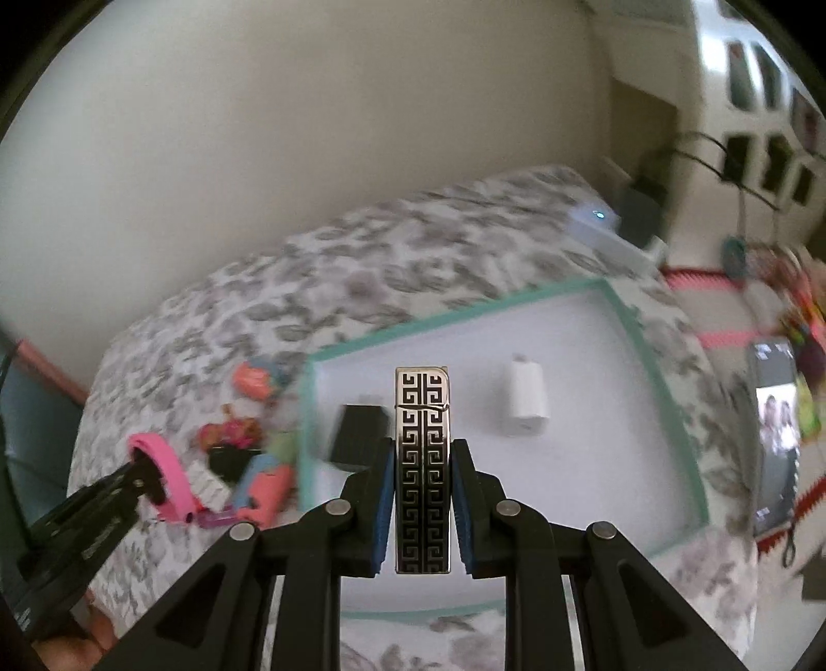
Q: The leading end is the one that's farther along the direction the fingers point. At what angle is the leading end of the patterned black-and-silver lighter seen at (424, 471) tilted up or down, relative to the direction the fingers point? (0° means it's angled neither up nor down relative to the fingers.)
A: 58° up
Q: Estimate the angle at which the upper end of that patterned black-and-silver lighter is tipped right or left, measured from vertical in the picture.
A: 0°
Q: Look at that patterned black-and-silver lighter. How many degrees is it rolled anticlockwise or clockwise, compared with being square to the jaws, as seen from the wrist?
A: 0°
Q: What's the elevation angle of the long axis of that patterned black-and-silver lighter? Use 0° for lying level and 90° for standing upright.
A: 13°
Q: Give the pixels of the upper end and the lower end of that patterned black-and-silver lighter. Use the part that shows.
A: (424, 366) and (423, 575)
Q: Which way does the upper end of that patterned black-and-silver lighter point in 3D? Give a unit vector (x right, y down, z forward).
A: [0.01, -0.93, 0.38]
